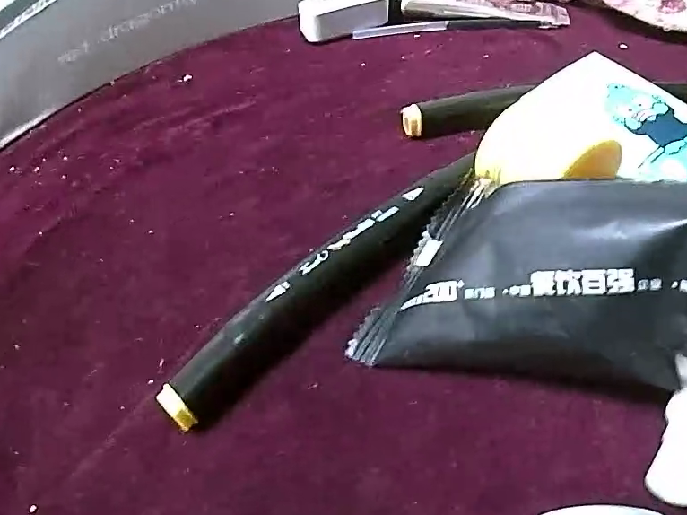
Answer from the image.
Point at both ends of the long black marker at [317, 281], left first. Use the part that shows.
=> [174, 421] and [479, 166]
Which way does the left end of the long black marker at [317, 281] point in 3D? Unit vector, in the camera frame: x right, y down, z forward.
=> (-0.75, 0.58, -0.33)
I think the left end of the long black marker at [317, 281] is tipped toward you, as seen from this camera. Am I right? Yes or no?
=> yes
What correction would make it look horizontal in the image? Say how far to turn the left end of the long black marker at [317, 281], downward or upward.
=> turn it 40 deg up
